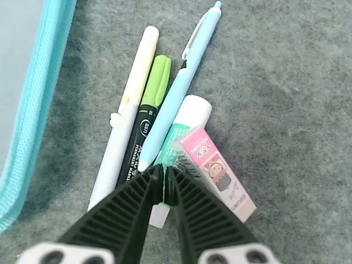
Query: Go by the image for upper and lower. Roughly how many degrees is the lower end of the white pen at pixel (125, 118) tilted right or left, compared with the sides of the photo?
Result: left by 17 degrees
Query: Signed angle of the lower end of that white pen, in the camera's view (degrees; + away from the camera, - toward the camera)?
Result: -19
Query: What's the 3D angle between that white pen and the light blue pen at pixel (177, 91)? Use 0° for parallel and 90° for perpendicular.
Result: 10 degrees
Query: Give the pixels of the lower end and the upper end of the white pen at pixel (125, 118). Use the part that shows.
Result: (96, 212) and (153, 26)
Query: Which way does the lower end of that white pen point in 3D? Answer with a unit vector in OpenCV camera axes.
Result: (-0.22, 0.93, -0.29)
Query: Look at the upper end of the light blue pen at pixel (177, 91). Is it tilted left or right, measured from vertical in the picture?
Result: right
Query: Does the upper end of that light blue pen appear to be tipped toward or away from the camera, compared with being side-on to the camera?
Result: away from the camera
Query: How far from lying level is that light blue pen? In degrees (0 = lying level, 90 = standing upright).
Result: 4 degrees
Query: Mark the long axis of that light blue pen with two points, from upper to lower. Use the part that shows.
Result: (217, 0) and (141, 171)
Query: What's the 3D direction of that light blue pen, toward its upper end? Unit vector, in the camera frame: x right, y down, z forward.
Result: (0.36, -0.86, 0.36)
